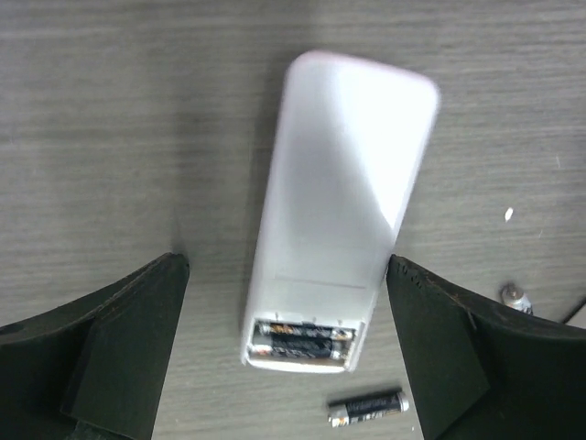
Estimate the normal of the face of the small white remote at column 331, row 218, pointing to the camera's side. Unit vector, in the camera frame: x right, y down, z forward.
(0.07, 0.34, -0.94)
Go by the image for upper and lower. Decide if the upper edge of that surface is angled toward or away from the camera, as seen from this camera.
toward the camera
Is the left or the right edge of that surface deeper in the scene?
the right edge
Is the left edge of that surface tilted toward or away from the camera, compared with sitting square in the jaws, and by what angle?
4° toward the camera
